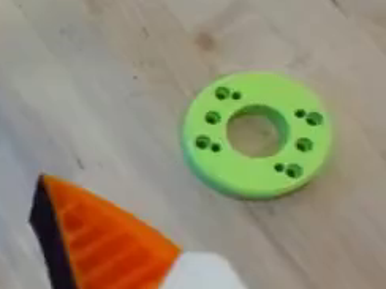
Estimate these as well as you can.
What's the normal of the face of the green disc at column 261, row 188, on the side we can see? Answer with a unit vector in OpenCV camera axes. (0.16, -0.28, -0.95)
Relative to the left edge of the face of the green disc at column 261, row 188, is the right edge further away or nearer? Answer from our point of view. further away
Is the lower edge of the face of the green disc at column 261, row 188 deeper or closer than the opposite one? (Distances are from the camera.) closer
